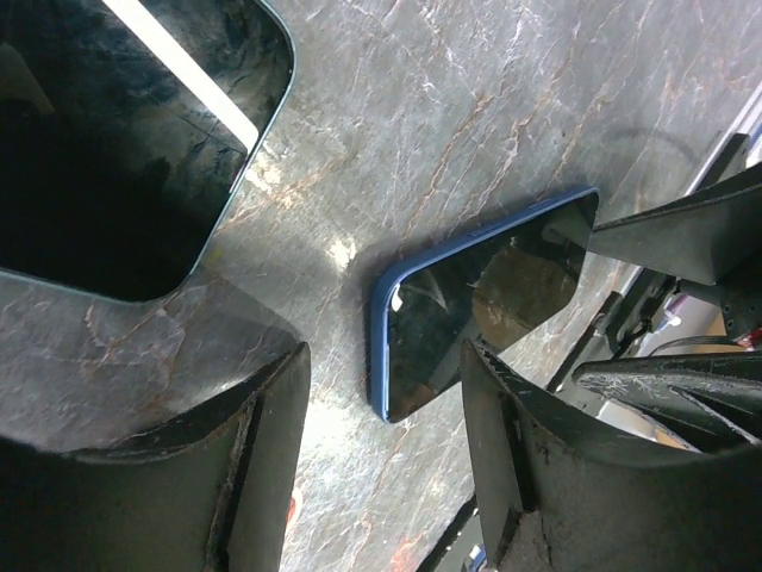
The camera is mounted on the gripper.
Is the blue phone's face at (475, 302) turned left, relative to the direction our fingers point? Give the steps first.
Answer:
Normal (right, down, forward): (0.65, 0.40, -0.65)
Fingers: (0.01, -0.77, 0.64)
Result: no
